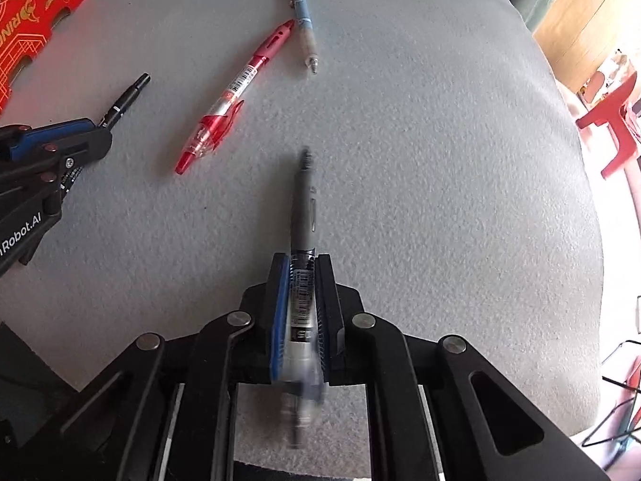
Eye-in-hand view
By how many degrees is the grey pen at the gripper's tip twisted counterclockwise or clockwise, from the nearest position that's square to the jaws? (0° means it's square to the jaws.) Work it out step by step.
Ends: upper [303, 148]; lower [302, 446]
Axis, lower to upper (right, down, forward): (-0.02, -0.96, 0.28)
Fingers: (-0.07, -0.42, 0.90)
Result: 0°
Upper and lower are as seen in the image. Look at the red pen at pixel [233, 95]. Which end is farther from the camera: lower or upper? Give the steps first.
Ends: upper [292, 18]; lower [181, 176]
Axis, lower to upper (right, down, forward): (0.34, -0.90, 0.27)
Result: the upper end
